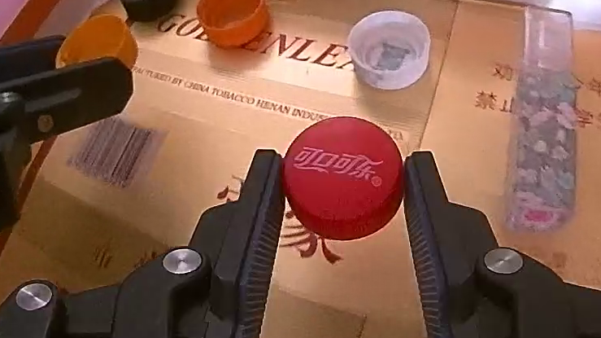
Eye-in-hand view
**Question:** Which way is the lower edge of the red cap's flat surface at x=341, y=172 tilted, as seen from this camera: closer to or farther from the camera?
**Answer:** Closer.

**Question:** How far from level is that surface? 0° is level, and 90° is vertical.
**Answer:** 6 degrees.

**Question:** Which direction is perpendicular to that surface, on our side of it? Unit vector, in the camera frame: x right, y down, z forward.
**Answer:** [-0.12, -0.36, -0.93]

